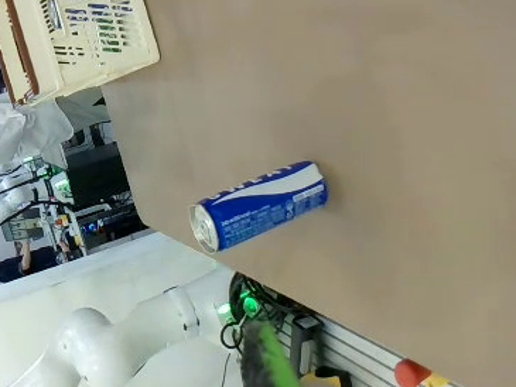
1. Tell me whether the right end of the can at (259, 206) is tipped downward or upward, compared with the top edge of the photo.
Up
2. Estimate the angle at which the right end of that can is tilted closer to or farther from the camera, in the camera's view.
27 degrees farther
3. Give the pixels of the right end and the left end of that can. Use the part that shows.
(322, 177) and (195, 234)
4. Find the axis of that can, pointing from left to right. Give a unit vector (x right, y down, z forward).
[0.82, -0.35, 0.46]
